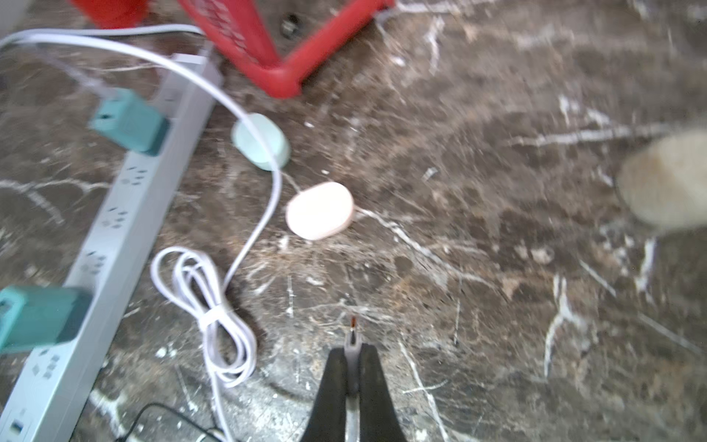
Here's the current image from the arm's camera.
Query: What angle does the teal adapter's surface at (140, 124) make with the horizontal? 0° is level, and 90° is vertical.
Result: 89°
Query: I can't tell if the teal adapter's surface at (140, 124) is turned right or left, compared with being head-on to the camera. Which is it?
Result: right
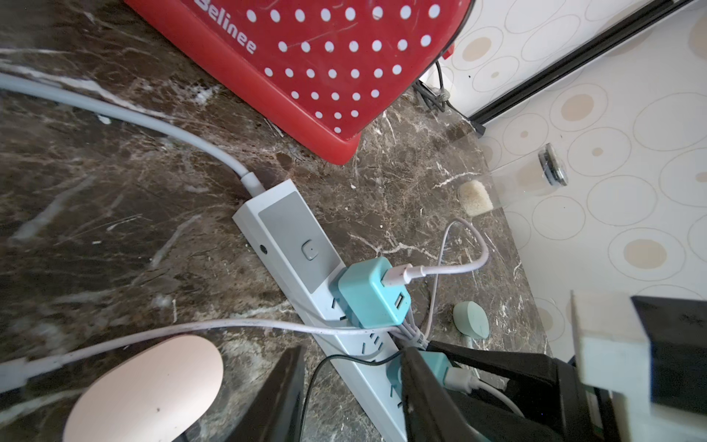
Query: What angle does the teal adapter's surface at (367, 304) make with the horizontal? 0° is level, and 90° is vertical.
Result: 80°
